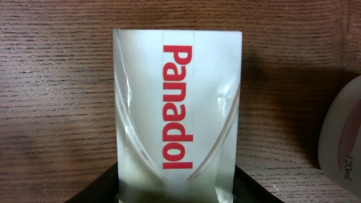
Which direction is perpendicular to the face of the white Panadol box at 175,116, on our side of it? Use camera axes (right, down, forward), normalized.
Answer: [0.07, 0.10, -0.99]
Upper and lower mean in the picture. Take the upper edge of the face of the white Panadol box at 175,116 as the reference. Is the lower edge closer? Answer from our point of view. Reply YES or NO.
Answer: NO
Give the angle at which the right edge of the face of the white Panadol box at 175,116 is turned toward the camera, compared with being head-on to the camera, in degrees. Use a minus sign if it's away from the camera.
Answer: -2
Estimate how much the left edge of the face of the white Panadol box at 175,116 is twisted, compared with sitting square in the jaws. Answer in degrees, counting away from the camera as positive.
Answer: -4
